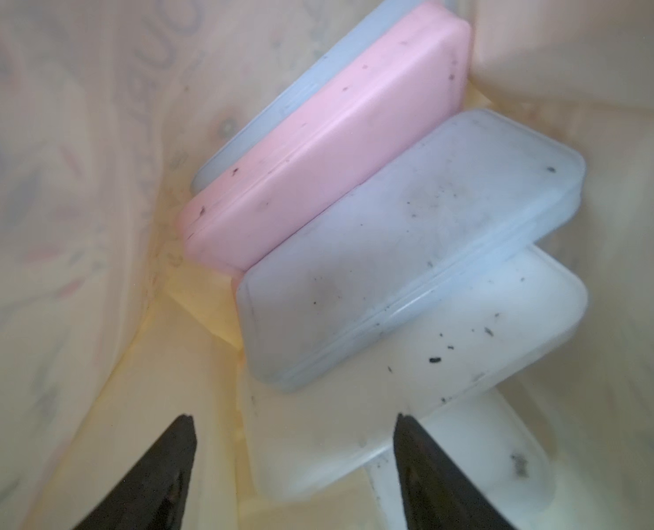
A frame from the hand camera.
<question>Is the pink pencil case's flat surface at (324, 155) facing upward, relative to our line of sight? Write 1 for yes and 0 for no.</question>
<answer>0</answer>
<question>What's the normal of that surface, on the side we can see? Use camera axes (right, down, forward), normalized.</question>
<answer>x=0.32, y=0.74, z=-0.60</answer>
